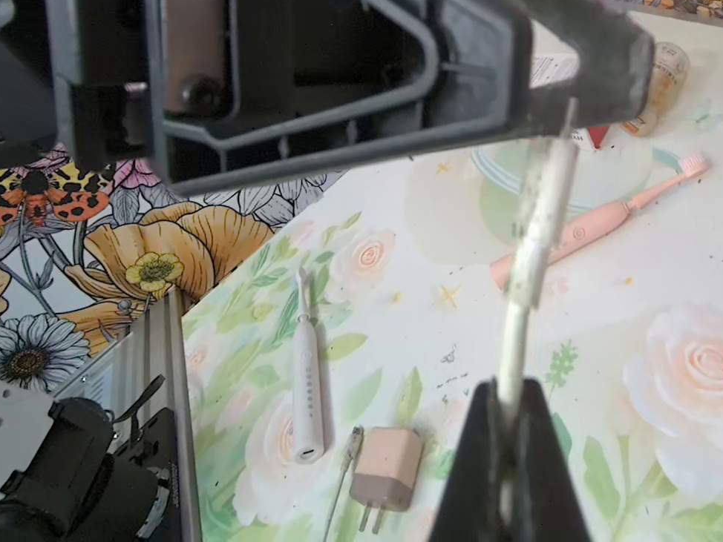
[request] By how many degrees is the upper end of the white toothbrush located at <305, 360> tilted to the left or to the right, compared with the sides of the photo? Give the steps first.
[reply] Ends: upper <303, 269>; lower <308, 463>
Result: 2 degrees left
